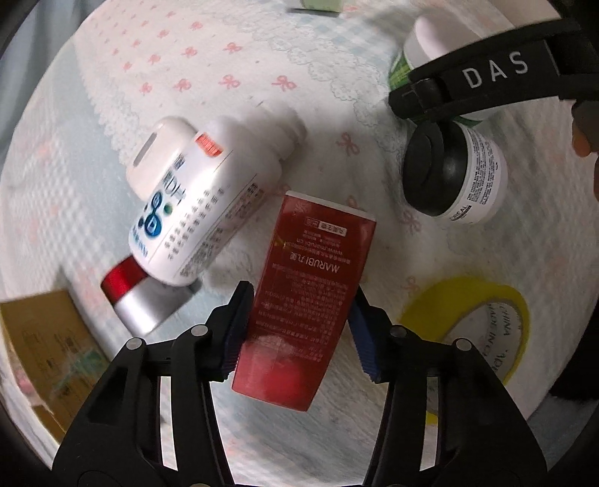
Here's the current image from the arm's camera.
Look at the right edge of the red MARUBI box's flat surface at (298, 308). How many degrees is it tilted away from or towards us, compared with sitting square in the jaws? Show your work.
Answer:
Normal (right, down, forward): (-0.05, -0.01, -1.00)
Line between the fingertips: (1.00, 0.01, 0.02)
Result: Towards by 4 degrees.
